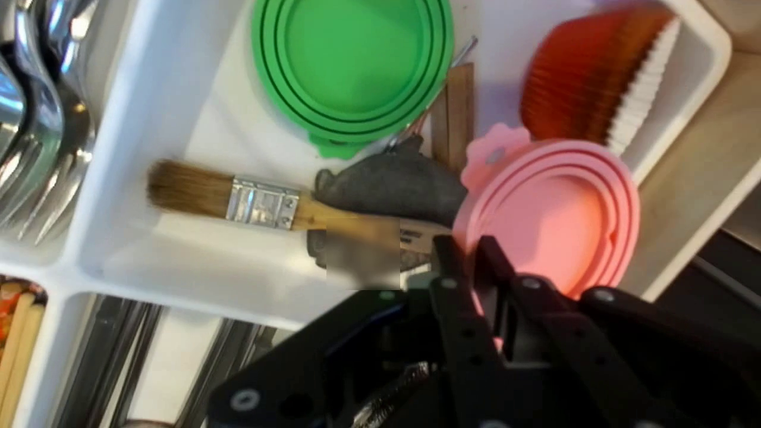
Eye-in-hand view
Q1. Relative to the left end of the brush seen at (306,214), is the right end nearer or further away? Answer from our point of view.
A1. Further away

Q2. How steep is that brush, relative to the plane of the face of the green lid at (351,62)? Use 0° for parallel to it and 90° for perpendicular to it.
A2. 2 degrees

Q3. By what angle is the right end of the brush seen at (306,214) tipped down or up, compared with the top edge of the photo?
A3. Down by 12 degrees

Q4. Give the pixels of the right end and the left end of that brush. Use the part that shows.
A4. (447,244) and (147,181)

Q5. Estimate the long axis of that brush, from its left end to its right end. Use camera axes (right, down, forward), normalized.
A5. x=0.92, y=0.21, z=0.32

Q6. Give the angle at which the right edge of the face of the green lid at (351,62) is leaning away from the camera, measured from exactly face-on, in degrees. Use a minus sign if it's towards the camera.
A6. 11

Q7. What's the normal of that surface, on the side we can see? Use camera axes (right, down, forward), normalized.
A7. x=0.24, y=0.43, z=-0.87

